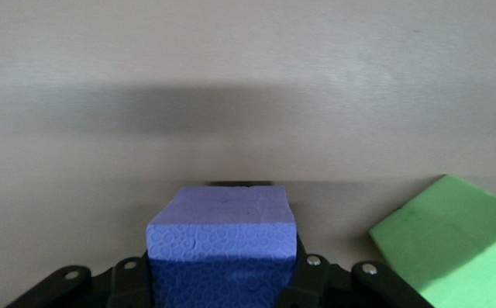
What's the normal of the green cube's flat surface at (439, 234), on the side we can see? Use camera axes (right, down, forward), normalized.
[-0.63, -0.77, -0.08]
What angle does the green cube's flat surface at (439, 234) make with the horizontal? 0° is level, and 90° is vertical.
88°.
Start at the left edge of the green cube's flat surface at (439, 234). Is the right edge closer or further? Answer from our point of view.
Closer.
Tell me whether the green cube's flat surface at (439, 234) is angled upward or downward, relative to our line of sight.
Up.
